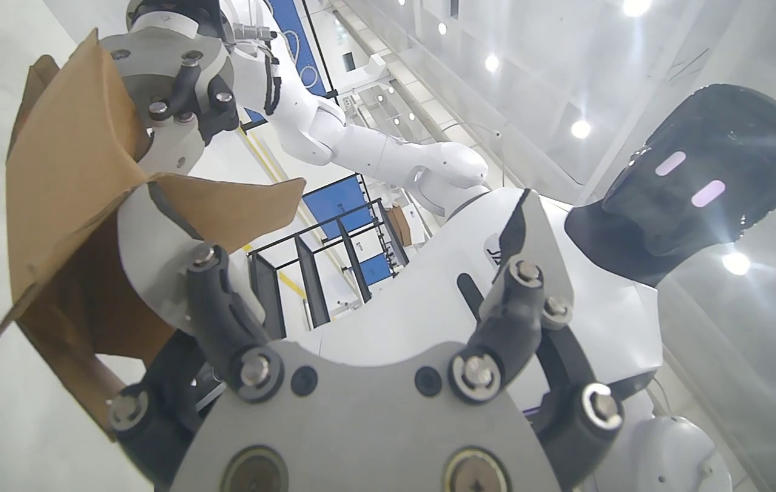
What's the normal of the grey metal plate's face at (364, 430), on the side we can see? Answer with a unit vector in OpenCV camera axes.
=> [0.01, -0.70, -0.71]
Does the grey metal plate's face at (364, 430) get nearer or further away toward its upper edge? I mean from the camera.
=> Further away.
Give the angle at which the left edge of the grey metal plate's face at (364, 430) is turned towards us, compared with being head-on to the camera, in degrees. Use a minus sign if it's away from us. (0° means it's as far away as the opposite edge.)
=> -3
